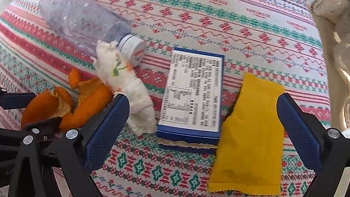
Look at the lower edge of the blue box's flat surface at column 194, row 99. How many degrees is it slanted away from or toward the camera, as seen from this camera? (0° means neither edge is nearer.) 17 degrees toward
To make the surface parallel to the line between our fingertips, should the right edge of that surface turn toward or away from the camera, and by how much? Turn it 9 degrees toward the camera
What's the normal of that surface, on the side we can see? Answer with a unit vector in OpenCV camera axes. x=0.02, y=-0.29, z=-0.96
